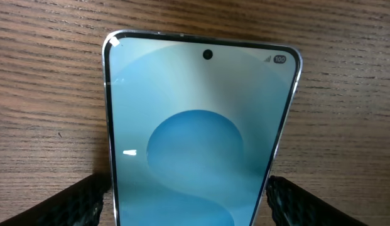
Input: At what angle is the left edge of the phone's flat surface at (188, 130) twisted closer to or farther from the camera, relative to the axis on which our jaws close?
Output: Closer by 5 degrees.
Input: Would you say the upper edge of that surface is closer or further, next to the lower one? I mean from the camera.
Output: Closer.
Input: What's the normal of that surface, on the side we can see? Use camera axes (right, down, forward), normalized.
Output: x=0.11, y=0.39, z=-0.91
